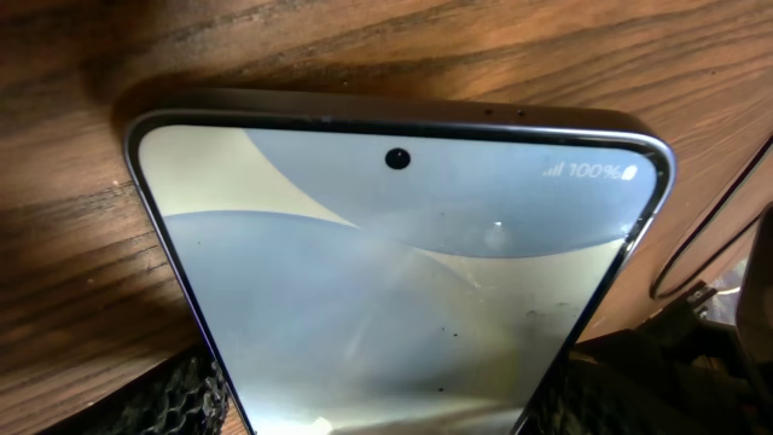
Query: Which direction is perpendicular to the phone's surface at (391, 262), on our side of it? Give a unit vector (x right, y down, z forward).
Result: (0.00, 0.58, -0.82)
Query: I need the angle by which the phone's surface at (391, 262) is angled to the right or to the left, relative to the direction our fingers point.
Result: 0 degrees.
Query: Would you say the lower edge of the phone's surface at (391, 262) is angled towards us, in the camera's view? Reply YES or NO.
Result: NO
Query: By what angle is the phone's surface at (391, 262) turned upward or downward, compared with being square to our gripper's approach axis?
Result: Downward by 9 degrees.
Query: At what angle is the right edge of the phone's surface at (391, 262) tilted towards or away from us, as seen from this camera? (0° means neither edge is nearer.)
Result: Away from us by 1 degree.
